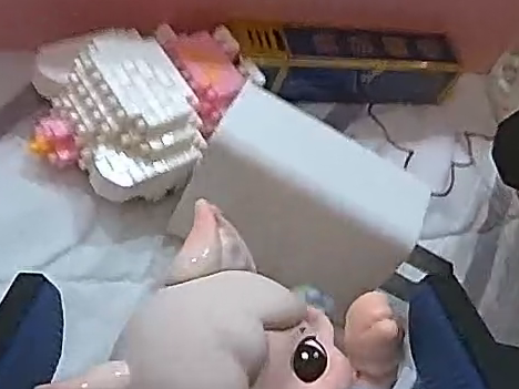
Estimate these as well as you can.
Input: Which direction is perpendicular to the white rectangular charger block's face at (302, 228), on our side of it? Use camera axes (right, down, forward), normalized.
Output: (-0.26, 0.52, -0.82)
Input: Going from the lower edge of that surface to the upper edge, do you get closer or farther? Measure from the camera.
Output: closer
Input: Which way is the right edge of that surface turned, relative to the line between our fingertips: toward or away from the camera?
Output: toward
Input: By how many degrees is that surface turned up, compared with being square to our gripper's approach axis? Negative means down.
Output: -10
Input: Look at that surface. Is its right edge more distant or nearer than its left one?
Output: nearer
